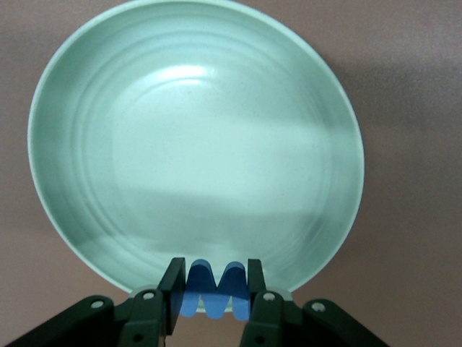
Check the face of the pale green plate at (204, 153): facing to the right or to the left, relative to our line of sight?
left
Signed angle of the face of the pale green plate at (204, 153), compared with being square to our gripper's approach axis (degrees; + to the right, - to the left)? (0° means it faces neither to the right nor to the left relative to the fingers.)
-6
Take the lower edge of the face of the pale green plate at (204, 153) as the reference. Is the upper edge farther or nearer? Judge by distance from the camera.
nearer
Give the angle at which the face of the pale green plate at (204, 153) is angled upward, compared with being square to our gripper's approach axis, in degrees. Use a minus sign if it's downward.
-17
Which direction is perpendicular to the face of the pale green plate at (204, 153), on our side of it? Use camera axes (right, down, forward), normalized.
[-0.10, 0.37, -0.92]
